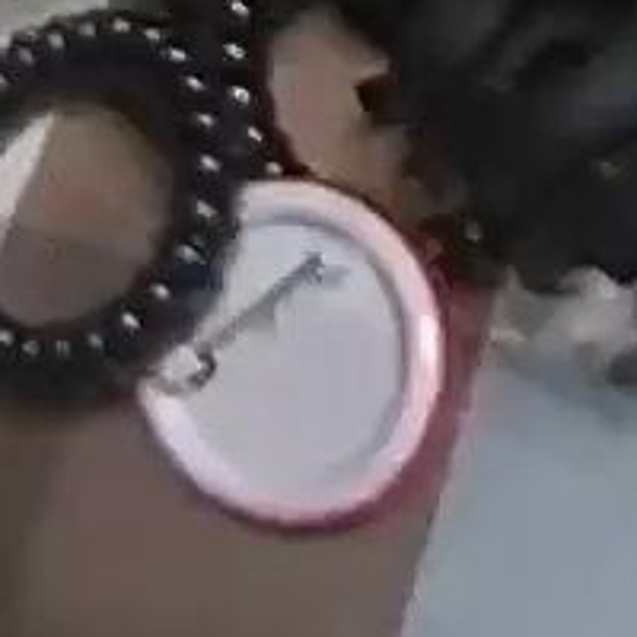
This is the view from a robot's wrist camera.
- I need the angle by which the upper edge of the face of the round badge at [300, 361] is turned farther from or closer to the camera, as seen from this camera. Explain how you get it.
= Normal (right, down, forward): (-0.55, -0.08, -0.83)
Result: 4° farther
